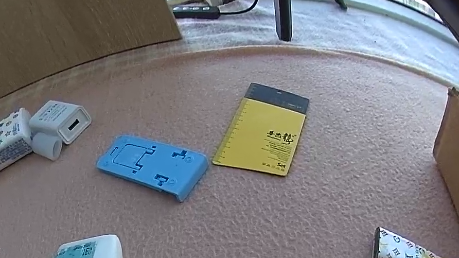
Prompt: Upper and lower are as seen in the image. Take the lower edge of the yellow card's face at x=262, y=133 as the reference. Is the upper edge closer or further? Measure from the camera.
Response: Further.

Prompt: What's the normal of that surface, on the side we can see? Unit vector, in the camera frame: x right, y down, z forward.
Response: [-0.12, -0.74, -0.66]

